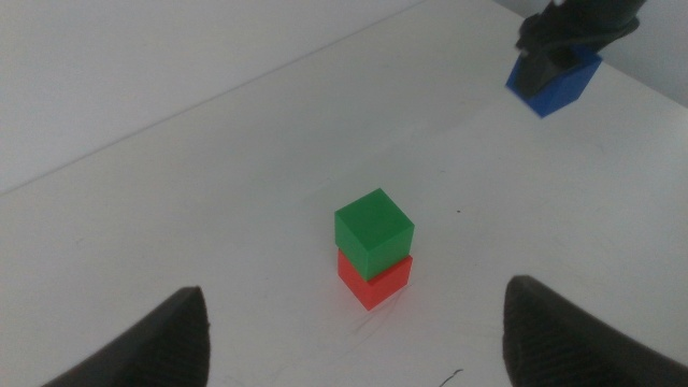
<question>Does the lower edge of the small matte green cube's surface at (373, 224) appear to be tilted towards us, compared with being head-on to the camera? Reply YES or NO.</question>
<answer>YES</answer>
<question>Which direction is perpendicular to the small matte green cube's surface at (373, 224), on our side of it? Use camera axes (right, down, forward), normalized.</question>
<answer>x=-0.03, y=-0.58, z=-0.81</answer>
